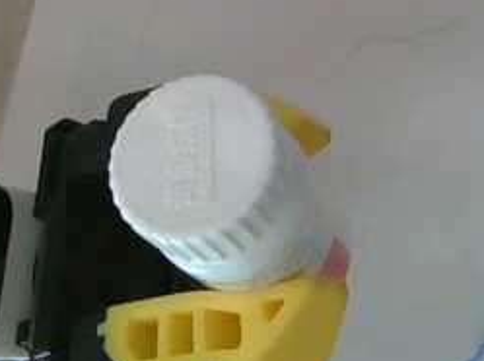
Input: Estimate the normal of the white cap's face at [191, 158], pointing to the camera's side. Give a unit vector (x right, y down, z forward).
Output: [-0.22, -0.37, -0.90]
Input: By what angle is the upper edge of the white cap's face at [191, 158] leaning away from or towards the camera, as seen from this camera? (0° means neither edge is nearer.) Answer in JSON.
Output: {"direction": "away", "degrees": 24}
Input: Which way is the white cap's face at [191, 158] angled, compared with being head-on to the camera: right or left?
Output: Left
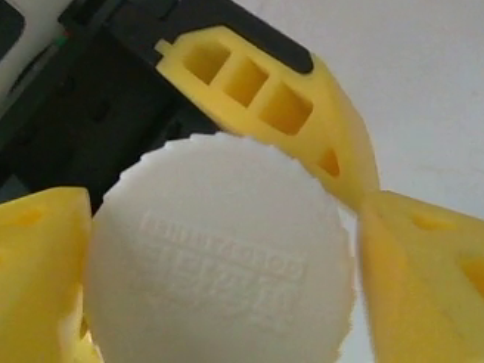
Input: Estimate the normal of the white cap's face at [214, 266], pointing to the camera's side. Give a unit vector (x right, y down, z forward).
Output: [-0.10, -0.12, -0.99]
